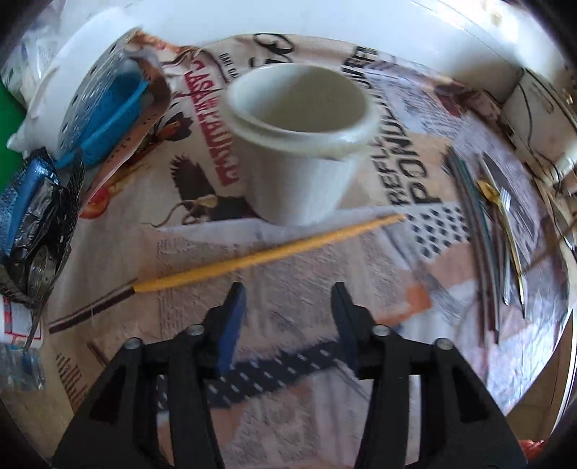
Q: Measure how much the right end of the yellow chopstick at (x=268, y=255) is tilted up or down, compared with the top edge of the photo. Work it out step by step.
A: Ends: right (x=404, y=214); left (x=133, y=291)
Result: 16 degrees up
